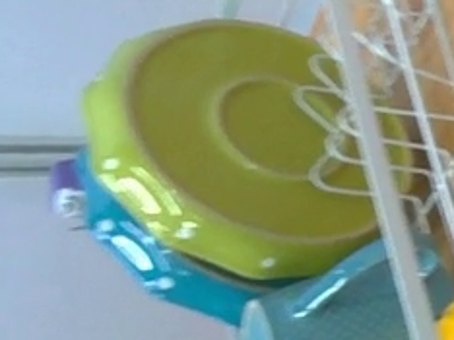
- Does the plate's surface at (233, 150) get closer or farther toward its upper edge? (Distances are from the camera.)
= Farther.
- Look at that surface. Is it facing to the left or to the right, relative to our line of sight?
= Right.
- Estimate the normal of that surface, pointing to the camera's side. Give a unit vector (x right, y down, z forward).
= x=0.30, y=-0.55, z=-0.78
